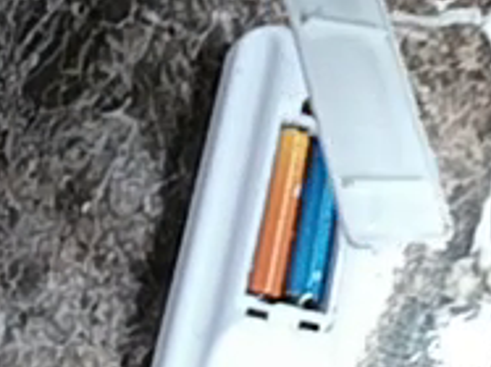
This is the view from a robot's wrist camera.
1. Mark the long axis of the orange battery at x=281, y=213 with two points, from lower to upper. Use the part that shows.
x=264, y=298 and x=297, y=127
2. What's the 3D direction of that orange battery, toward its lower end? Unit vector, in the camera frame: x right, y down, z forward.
(-0.19, 0.94, -0.28)
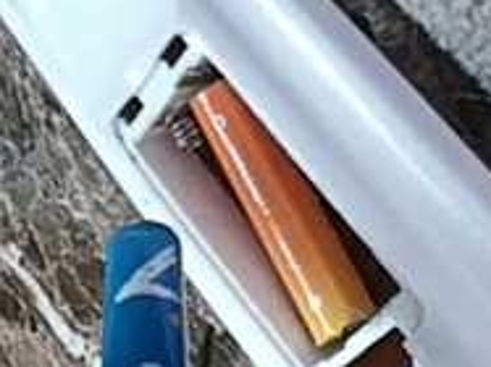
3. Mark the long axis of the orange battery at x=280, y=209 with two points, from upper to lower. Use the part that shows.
x=210, y=86 and x=350, y=333
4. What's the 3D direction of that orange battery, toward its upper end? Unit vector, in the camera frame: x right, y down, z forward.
(-0.49, -0.87, 0.12)
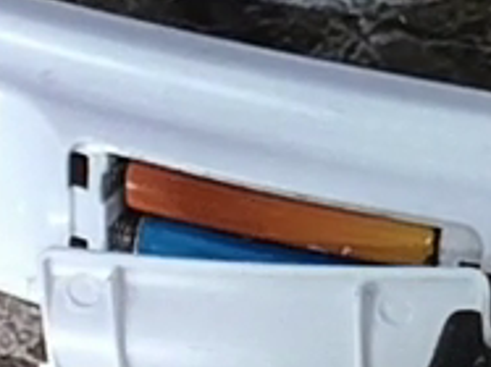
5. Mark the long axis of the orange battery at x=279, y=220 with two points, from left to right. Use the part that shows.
x=123, y=182 and x=437, y=250
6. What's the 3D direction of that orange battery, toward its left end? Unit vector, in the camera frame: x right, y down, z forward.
(-0.95, -0.20, 0.25)
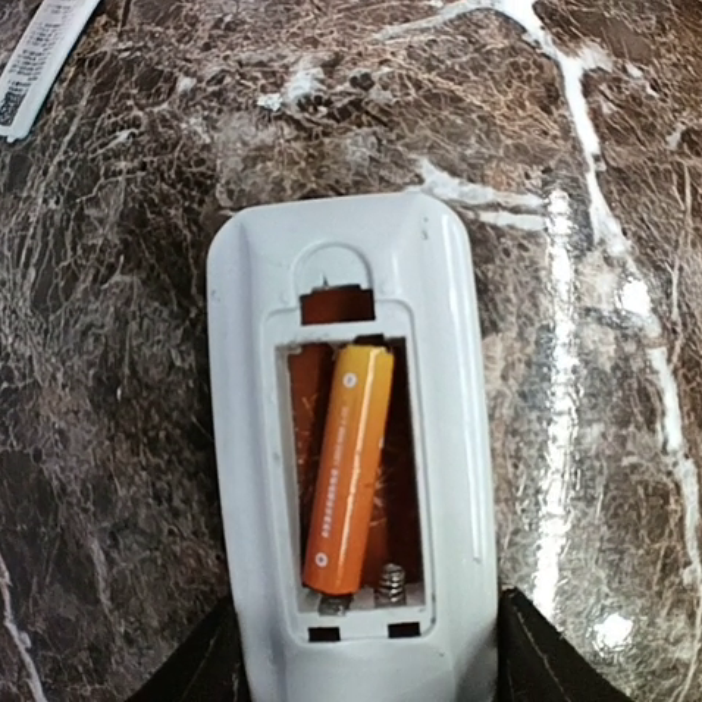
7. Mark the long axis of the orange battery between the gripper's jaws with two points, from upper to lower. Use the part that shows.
x=368, y=345 and x=330, y=595
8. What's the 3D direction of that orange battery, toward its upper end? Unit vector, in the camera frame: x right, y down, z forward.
(0.15, -0.98, 0.12)
